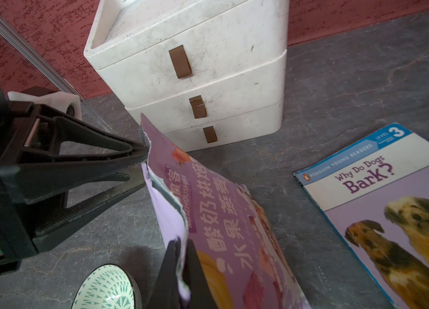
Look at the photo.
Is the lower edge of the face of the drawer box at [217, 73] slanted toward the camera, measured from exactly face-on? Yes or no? no
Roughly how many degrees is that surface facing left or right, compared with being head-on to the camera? 7° right
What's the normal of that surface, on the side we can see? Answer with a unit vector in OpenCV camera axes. (0.07, 0.83, -0.55)
